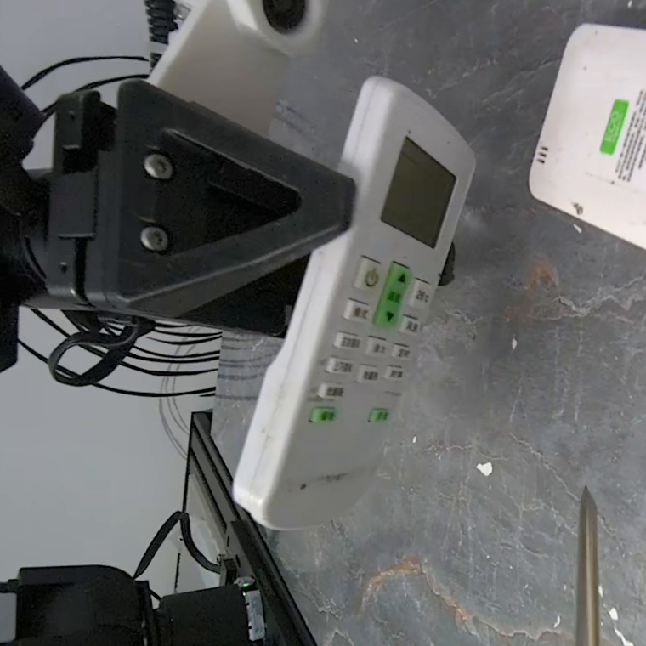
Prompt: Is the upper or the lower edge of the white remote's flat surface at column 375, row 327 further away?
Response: lower

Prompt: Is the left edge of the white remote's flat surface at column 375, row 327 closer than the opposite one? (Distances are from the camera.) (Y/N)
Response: Y

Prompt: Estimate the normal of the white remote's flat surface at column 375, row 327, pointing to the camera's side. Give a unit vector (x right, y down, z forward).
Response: x=0.61, y=0.29, z=-0.73

